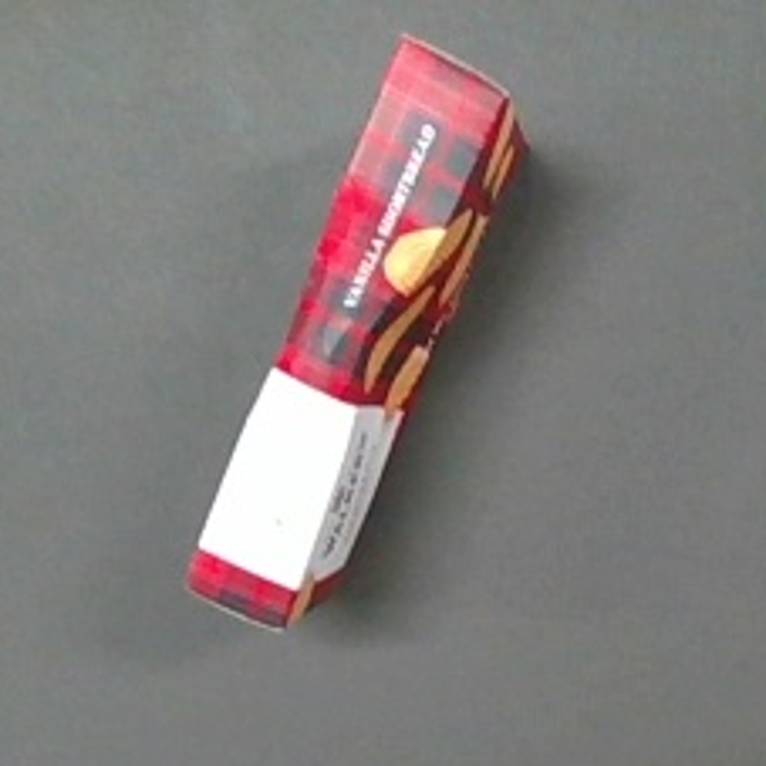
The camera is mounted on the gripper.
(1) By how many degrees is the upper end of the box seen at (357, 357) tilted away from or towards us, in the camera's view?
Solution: Towards by 2°.
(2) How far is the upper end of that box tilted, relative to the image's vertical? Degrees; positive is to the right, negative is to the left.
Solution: 21
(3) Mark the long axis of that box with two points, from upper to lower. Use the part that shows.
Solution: (470, 68) and (255, 620)
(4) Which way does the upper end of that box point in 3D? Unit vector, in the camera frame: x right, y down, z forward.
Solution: (0.40, -0.92, -0.04)
